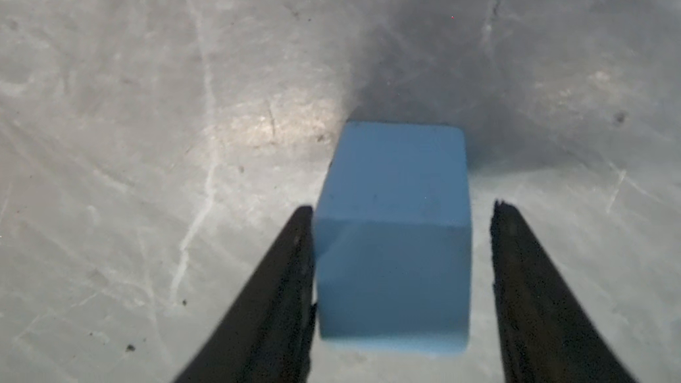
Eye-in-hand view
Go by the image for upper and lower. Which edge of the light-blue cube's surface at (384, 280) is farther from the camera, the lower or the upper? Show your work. Normal (right, down, forward): (-0.17, 0.52, -0.84)
Result: The lower edge
